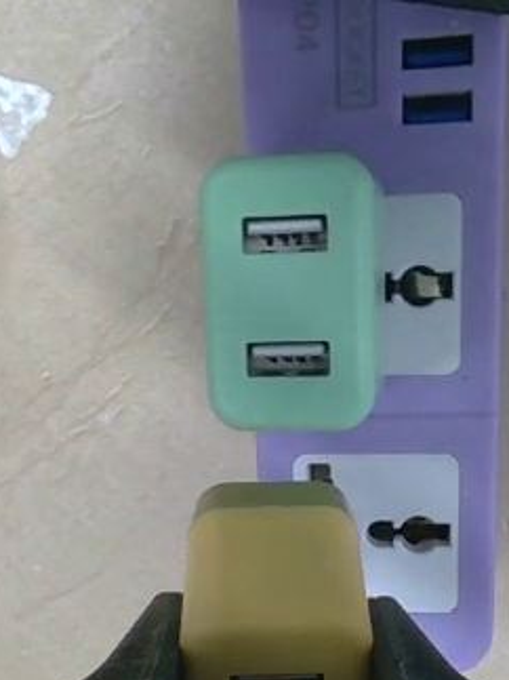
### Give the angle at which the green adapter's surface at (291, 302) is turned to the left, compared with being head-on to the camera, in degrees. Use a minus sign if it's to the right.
2

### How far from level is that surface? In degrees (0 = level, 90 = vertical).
8 deg

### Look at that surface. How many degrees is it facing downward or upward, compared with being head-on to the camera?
down by 5 deg

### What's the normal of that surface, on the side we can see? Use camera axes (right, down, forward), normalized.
[-0.07, 0.13, -0.99]

